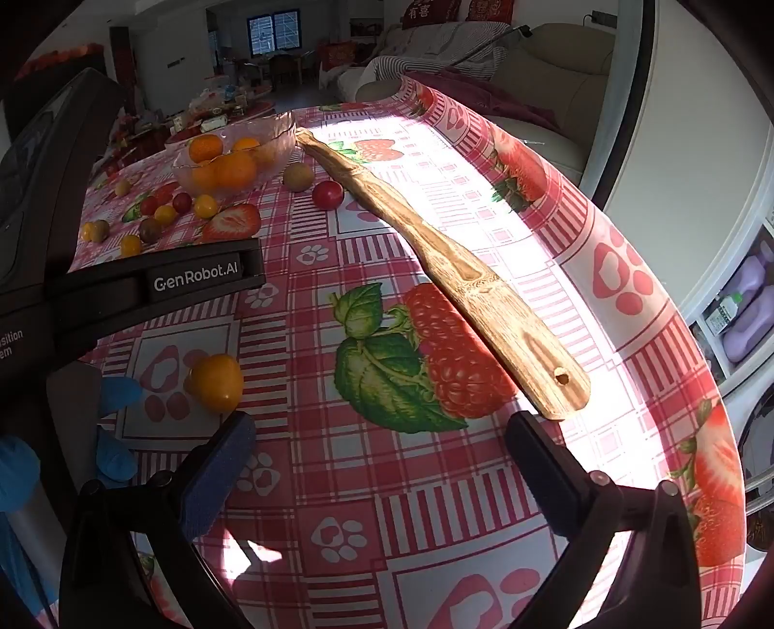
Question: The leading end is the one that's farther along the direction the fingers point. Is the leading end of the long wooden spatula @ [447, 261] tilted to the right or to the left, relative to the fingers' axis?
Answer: Left.

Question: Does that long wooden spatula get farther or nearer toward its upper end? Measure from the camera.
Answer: Farther.

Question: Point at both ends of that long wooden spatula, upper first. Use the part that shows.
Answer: [296, 131] and [577, 412]

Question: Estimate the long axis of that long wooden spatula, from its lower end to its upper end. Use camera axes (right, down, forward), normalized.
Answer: [-0.48, -0.69, 0.54]

